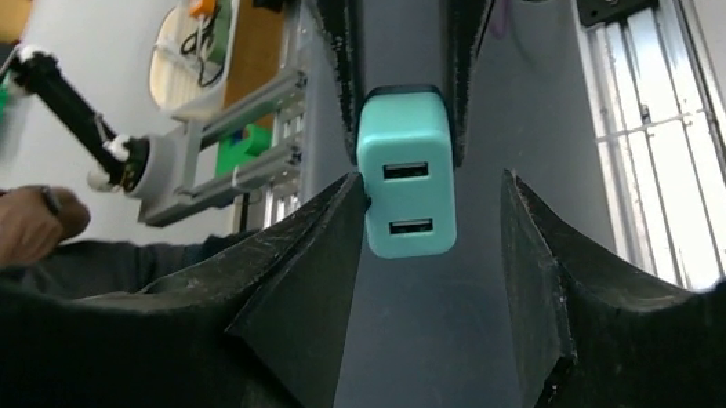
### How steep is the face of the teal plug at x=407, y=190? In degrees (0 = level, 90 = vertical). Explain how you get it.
Normal (right, down, forward): x=-0.06, y=0.49, z=-0.87
Up: x=-0.74, y=-0.21, z=-0.64
Result: 60°

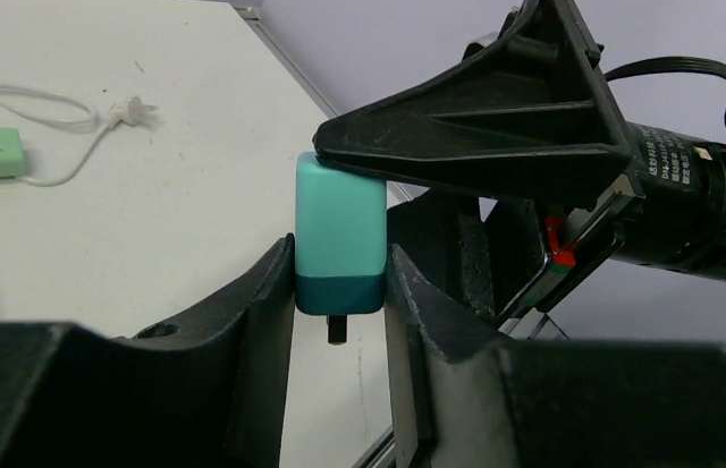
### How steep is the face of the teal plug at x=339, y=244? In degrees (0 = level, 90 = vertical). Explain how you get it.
Normal (right, down, forward): x=0.08, y=0.22, z=-0.97
Up: x=0.48, y=-0.57, z=-0.66
Result: 56°

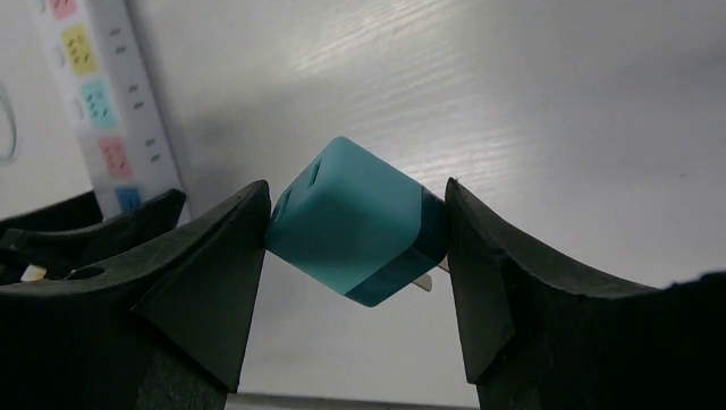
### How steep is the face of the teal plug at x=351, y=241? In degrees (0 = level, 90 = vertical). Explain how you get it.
Normal (right, down, forward): x=-0.13, y=0.62, z=-0.78
Up: x=-0.46, y=0.41, z=-0.79
Result: 22°

